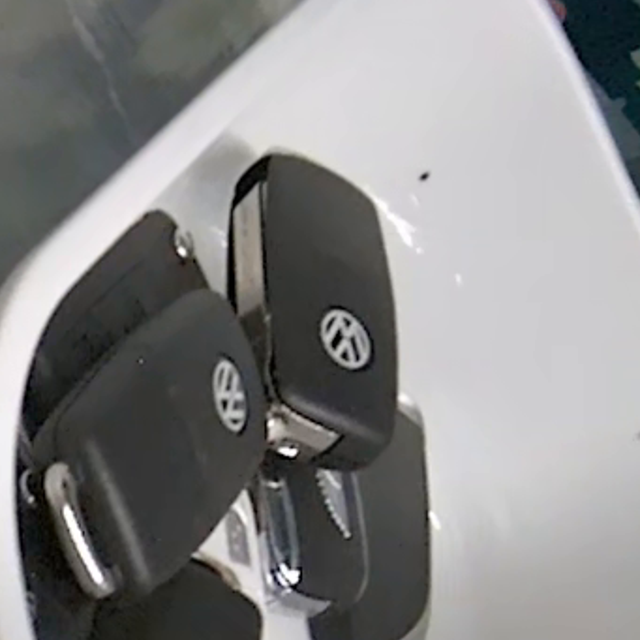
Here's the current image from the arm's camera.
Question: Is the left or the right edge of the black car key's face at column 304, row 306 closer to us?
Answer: Left.

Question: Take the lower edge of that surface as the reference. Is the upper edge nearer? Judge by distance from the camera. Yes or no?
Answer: No.

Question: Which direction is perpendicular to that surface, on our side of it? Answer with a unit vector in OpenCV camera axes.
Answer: x=0.71, y=-0.47, z=-0.52

